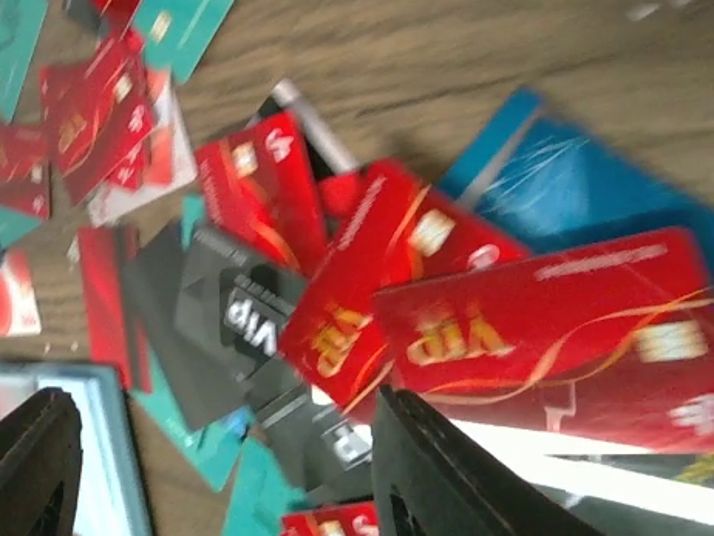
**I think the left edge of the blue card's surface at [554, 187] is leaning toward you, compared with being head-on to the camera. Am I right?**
no

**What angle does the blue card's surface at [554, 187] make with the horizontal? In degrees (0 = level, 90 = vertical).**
2 degrees

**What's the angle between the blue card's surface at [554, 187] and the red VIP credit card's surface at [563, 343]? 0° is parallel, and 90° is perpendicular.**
4 degrees

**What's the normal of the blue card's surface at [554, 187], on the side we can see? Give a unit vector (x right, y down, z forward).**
[-0.50, 0.18, -0.85]

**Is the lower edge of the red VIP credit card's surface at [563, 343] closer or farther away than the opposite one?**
farther away

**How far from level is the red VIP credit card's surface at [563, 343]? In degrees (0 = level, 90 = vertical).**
4 degrees

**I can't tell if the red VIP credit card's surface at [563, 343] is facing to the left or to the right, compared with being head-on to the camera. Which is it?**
left

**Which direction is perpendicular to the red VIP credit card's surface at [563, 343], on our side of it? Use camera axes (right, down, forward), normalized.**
[-0.47, 0.24, -0.85]

